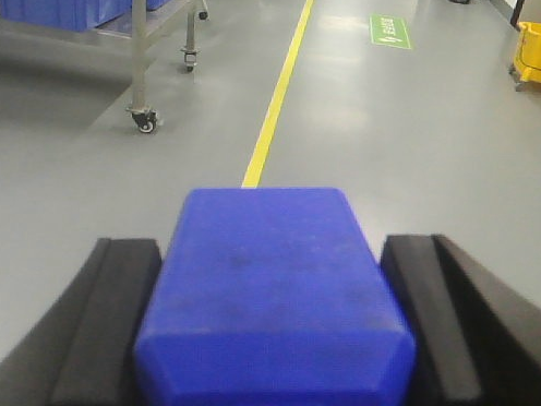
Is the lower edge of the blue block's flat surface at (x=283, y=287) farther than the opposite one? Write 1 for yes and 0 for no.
0

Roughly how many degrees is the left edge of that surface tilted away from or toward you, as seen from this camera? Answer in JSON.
{"direction": "toward", "degrees": 4}

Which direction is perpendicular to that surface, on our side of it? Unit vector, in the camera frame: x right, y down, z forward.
x=0.03, y=-0.85, z=-0.52

